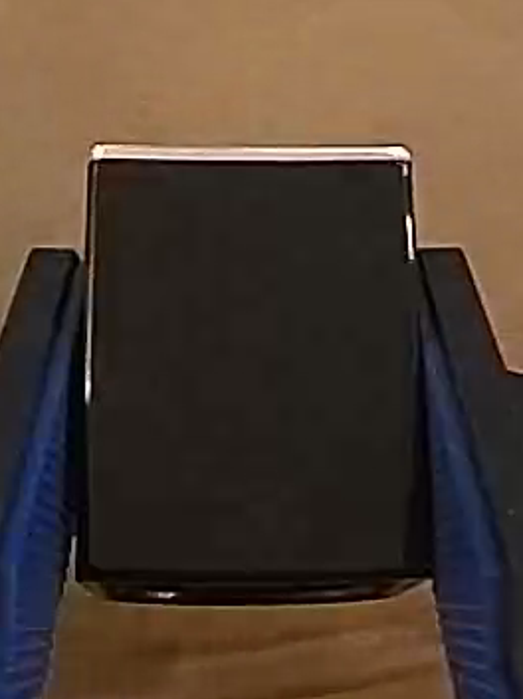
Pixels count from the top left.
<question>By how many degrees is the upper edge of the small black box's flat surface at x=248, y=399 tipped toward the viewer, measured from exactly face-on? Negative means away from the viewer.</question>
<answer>-10</answer>
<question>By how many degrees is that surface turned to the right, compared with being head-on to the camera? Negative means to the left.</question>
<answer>0</answer>
